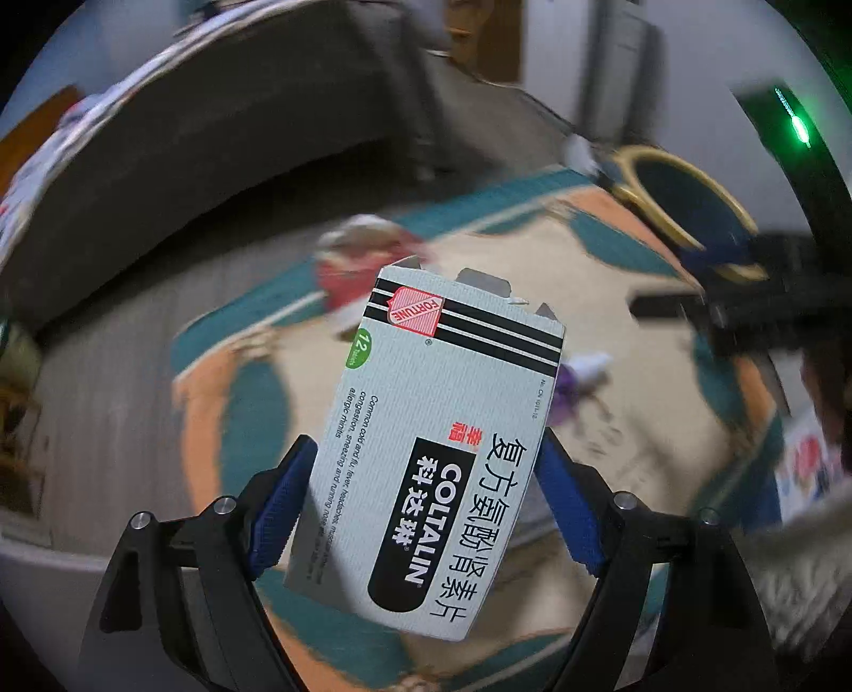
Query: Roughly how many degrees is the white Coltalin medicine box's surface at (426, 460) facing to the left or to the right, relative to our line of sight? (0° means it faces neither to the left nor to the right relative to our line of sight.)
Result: right by 4 deg
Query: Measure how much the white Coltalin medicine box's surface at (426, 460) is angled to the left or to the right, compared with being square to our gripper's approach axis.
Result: right by 3 deg
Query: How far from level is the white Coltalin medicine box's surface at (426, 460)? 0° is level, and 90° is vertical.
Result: 13 deg
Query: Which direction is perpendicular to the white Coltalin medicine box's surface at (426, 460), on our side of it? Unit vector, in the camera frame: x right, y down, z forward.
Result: [0.06, -0.28, -0.96]
